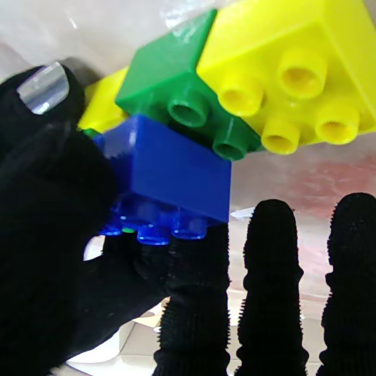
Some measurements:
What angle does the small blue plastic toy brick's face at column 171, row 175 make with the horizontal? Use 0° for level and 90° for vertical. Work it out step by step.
Normal (right, down, forward): (0.59, -0.17, -0.79)
Up: (-0.28, 0.87, -0.40)
Result: 90°
